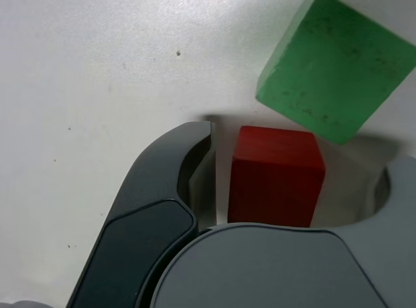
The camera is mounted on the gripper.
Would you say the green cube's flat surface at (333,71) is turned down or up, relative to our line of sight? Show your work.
Normal (right, down, forward): [-0.21, 0.44, -0.87]
Result: Down.

